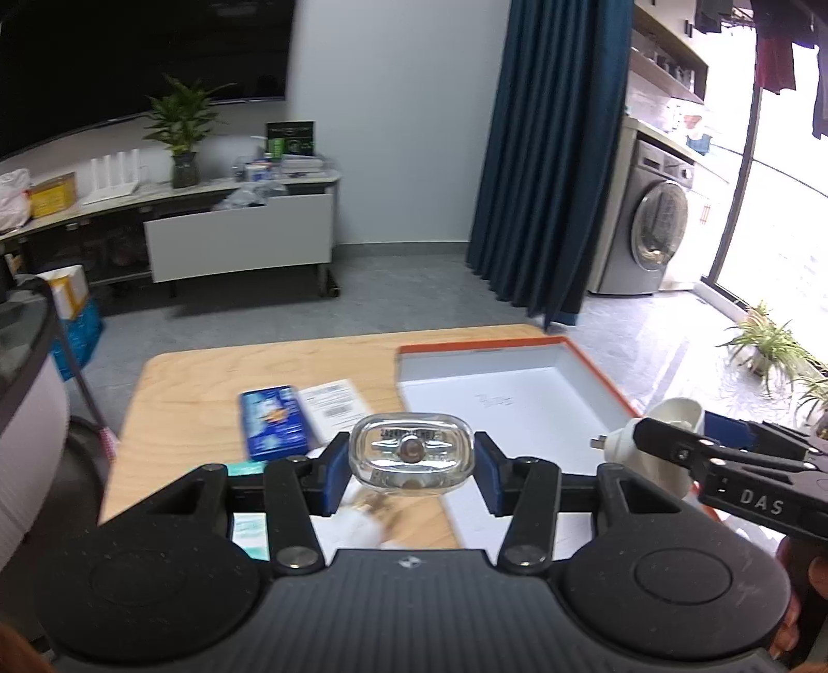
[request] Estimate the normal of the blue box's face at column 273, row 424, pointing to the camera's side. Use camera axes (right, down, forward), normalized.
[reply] x=0.11, y=-0.85, z=-0.51
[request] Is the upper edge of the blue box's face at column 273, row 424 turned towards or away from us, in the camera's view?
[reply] Away.
